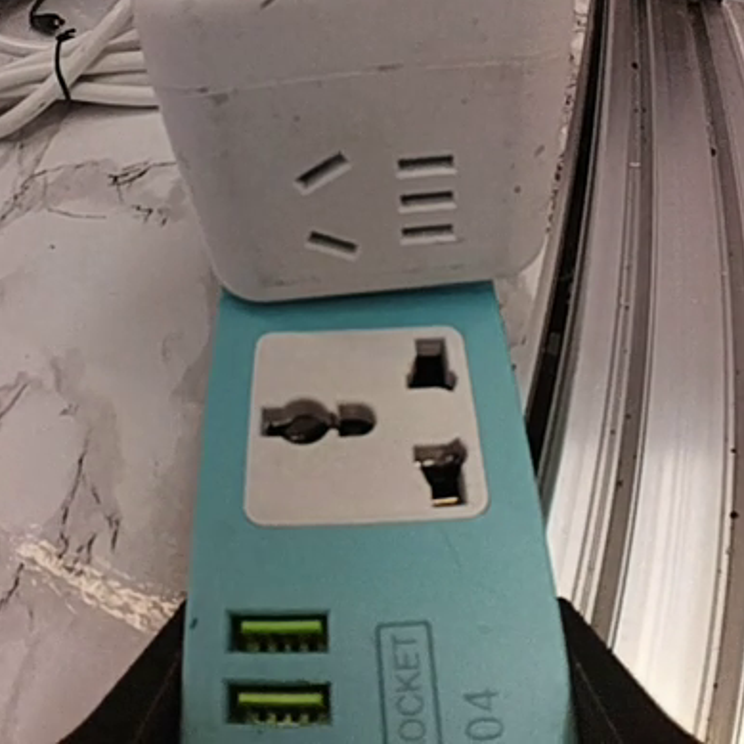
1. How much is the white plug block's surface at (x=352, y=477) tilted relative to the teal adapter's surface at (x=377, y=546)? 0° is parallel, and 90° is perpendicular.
1°
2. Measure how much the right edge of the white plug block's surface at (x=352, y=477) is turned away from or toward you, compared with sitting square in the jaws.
0°
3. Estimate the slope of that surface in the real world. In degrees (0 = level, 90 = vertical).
3°
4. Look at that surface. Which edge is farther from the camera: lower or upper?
upper
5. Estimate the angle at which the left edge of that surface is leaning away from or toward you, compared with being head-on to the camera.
3° away
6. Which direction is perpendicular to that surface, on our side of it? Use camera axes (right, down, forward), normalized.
(-0.02, -0.58, -0.81)
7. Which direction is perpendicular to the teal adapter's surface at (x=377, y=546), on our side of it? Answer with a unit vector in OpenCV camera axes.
(-0.03, -0.58, -0.82)
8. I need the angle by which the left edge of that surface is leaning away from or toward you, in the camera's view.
2° away
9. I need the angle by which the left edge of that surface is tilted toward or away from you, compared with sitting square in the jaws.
1° away
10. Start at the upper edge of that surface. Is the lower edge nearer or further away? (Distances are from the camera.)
nearer
